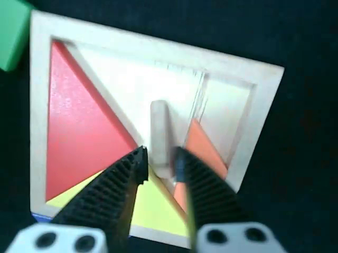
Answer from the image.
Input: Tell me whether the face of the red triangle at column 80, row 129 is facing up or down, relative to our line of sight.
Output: Down
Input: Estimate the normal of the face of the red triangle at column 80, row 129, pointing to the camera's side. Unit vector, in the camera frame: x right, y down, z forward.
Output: (-0.03, 0.37, -0.93)
